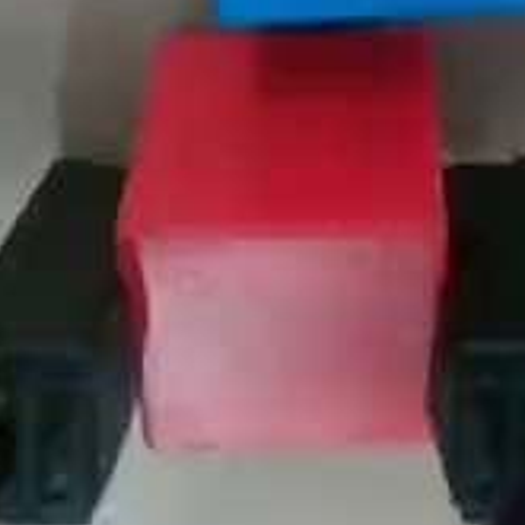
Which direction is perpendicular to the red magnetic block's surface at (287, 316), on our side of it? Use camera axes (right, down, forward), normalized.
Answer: (-0.06, 0.65, -0.76)
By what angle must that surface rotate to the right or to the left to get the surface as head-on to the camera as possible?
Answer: Turn it right by 3 deg
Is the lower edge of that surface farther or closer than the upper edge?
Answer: Farther
